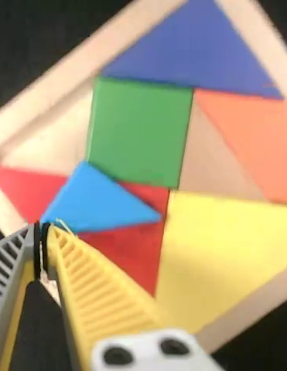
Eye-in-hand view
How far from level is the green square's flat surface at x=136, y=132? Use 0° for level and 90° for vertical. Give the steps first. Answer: Normal (right, down, forward): x=0.16, y=0.06, z=-0.98
Up: x=0.15, y=0.07, z=-0.99
Result: 1 degree
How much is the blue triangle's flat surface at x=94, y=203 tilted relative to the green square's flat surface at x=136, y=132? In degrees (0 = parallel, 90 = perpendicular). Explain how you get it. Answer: Normal (right, down, forward): x=0.16, y=0.04, z=-0.99
Other normal: x=0.16, y=0.06, z=-0.98
Result: 2 degrees
